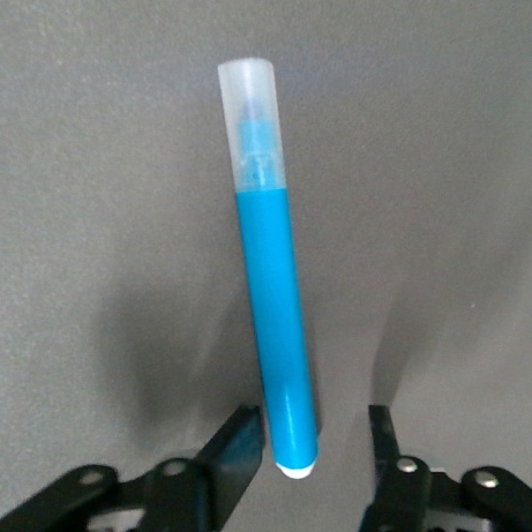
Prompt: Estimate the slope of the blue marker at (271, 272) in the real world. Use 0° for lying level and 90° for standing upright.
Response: 2 degrees

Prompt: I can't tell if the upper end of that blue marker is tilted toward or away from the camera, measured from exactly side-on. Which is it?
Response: Toward the camera

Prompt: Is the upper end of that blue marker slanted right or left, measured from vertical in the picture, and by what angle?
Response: 7 degrees left

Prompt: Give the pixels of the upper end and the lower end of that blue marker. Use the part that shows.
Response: (243, 59) and (298, 478)

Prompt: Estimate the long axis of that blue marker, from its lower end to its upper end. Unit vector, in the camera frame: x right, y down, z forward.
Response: x=-0.13, y=-0.98, z=-0.16

